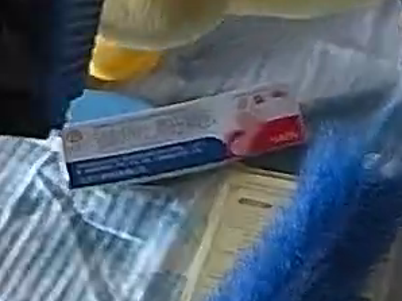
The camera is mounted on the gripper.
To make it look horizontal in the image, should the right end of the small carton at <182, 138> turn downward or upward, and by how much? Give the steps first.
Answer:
Ends: right <300, 108>; left <62, 160>
Result: Turn it 12 degrees down
